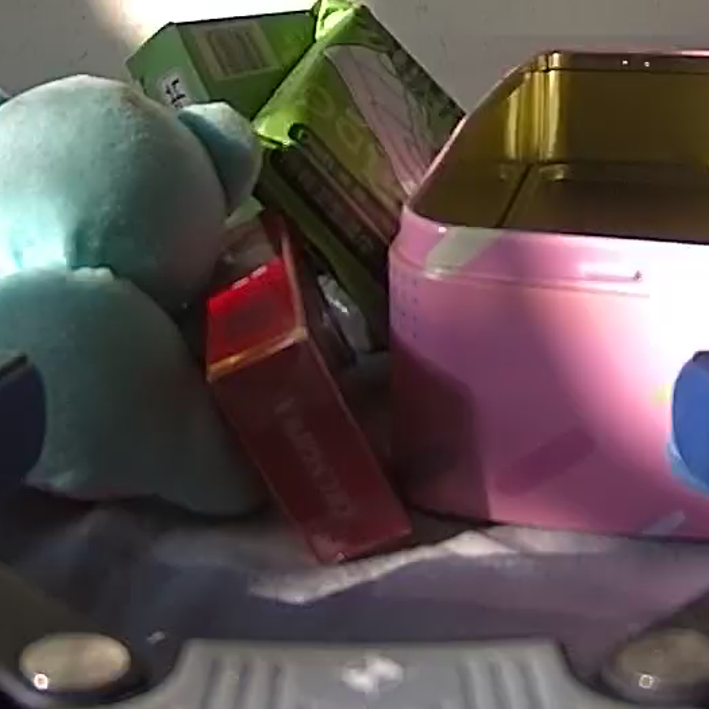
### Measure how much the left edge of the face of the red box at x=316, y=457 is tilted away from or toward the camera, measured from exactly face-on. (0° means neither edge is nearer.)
3 degrees toward

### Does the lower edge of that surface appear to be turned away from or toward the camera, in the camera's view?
away

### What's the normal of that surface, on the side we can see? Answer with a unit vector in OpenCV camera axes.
x=0.08, y=0.43, z=-0.90

